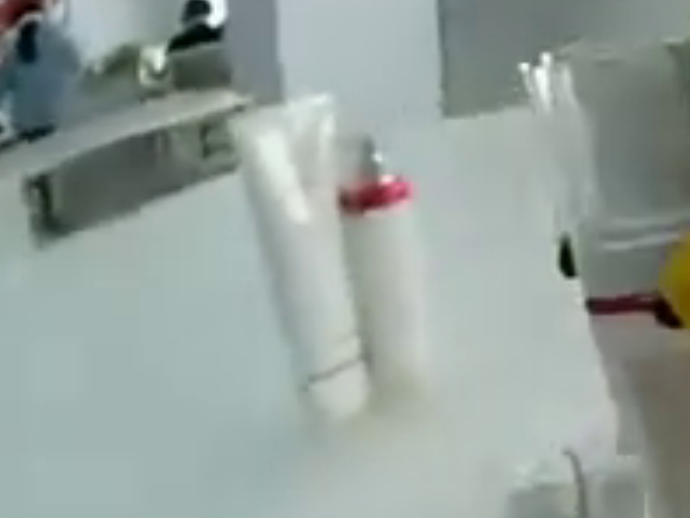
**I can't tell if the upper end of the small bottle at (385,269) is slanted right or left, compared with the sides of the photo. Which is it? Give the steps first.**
Ends: upper (368,140); lower (408,398)
Result: Left

